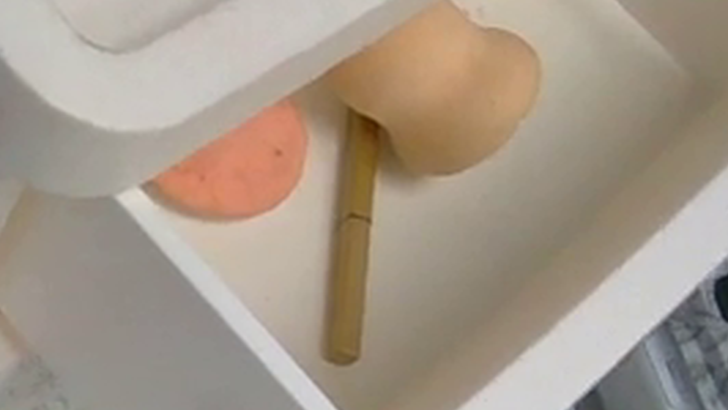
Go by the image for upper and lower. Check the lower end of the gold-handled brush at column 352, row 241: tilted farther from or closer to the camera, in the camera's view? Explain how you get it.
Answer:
Ends: lower column 340, row 365; upper column 365, row 113
Axis, upper to lower (right, down, forward): [-0.04, 0.81, -0.58]
Result: closer
